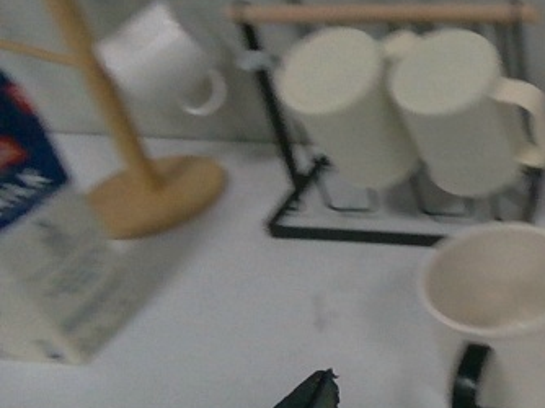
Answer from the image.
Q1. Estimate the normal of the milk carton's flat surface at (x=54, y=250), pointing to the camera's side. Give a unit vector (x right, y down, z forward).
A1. x=0.86, y=0.08, z=-0.51

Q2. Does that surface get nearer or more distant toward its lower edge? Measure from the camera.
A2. More distant

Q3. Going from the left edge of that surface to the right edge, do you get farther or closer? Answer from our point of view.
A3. Farther

